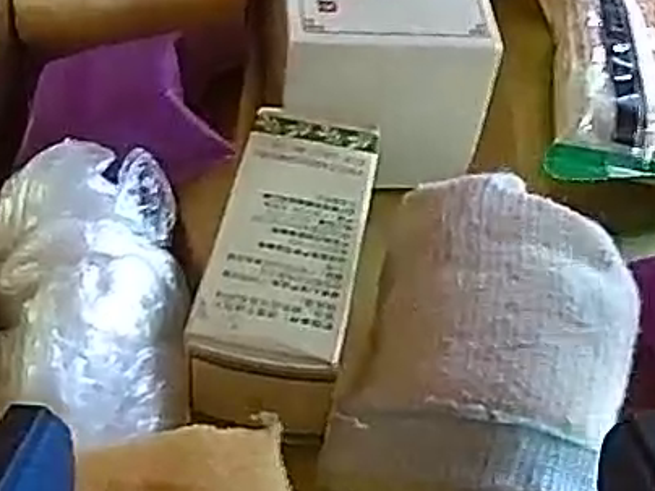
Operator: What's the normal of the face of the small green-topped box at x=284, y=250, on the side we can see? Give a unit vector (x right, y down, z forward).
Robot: [0.11, -0.65, -0.76]
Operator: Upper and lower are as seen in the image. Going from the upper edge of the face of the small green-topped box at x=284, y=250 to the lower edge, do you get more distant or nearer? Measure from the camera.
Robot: Nearer
